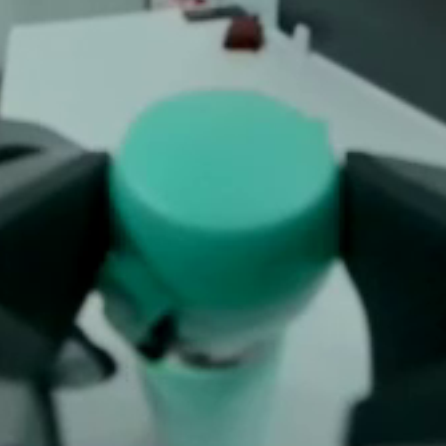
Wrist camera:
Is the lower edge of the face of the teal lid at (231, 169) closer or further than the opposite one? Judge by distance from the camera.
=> closer
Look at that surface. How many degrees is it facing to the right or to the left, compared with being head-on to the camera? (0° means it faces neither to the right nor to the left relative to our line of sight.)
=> 3° to the right
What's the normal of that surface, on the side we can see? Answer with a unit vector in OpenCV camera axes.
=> [0.04, -0.41, -0.91]
